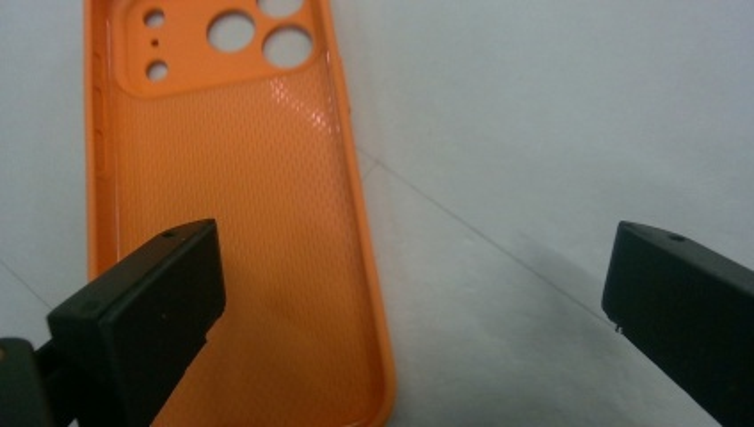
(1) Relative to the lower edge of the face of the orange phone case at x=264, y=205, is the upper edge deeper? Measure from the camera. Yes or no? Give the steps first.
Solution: Normal (right, down, forward): (-0.02, -0.23, -0.97)
Result: Yes
